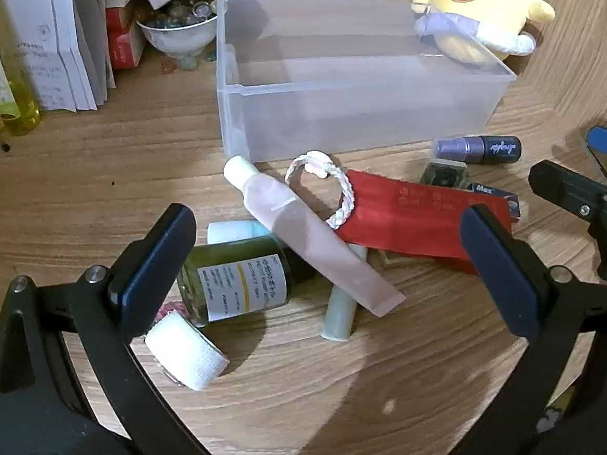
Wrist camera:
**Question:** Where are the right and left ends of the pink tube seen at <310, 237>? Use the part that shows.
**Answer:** <394, 310> and <231, 157>

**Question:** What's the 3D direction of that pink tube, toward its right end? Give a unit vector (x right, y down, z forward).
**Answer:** x=0.65, y=0.63, z=-0.42

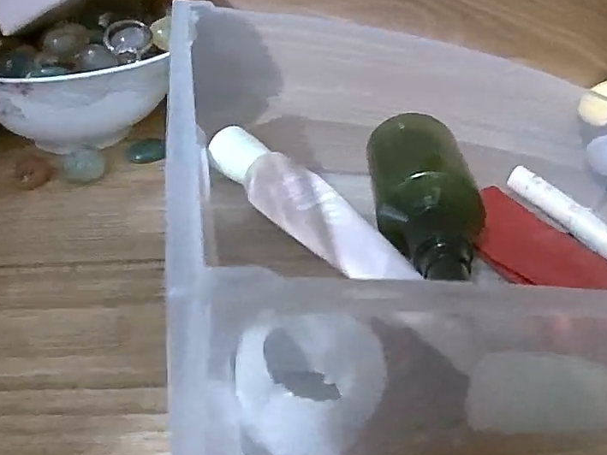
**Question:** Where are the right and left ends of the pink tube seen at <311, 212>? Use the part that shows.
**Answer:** <407, 293> and <212, 138>

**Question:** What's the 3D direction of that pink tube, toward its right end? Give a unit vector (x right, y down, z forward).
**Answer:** x=0.68, y=0.57, z=-0.47

